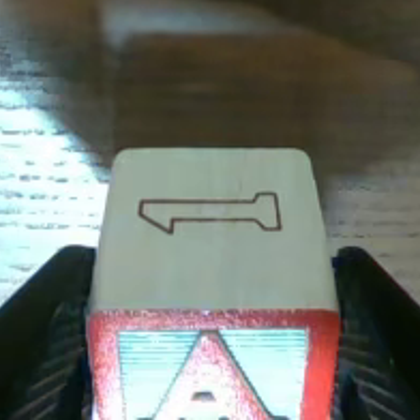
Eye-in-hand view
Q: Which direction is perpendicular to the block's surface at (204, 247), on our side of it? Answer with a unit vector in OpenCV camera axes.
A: x=-0.01, y=-0.69, z=-0.72
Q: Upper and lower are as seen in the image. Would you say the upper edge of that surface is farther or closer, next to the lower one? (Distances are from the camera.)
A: farther
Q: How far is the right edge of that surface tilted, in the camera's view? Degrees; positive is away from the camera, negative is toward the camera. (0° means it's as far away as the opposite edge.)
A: -1
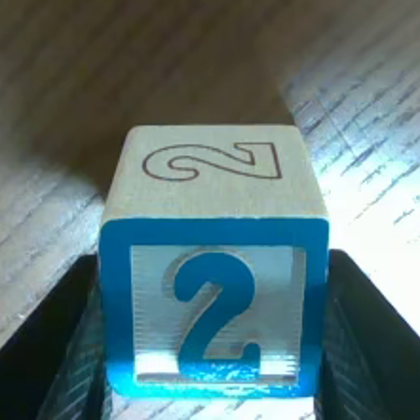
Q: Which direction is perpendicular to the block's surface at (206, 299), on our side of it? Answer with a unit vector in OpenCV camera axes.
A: x=-0.01, y=0.46, z=-0.89
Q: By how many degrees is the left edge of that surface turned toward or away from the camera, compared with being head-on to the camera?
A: away from the camera by 1 degree
